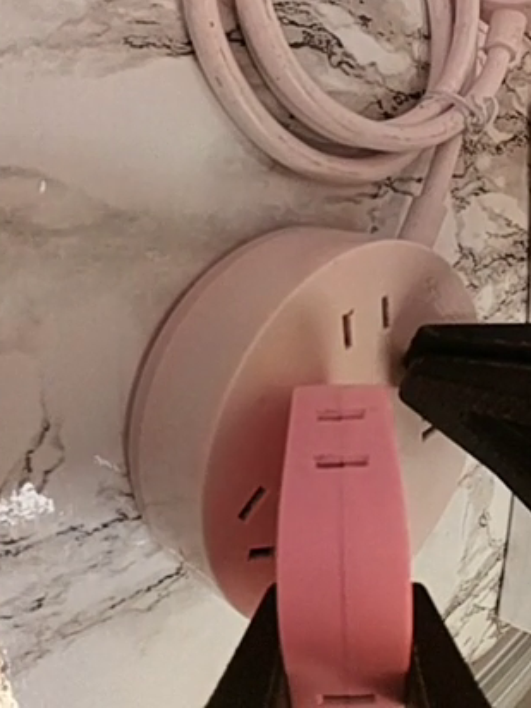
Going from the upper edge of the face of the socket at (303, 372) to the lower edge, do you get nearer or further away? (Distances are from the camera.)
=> further away
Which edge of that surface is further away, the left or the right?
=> right
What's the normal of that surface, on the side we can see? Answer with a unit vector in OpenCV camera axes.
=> [0.63, 0.16, -0.76]
